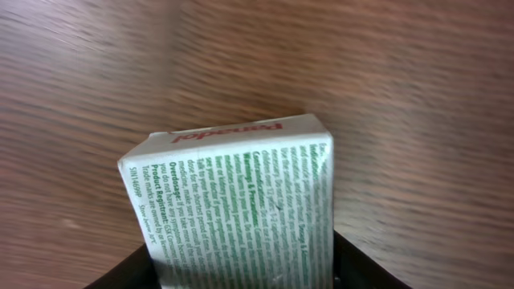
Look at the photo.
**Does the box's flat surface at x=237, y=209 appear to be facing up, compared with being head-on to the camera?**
No

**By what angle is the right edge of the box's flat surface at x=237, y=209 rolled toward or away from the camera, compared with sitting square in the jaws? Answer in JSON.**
{"direction": "away", "degrees": 2}

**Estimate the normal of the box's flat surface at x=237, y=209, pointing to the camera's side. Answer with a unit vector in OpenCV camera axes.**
[0.04, 0.31, -0.95]

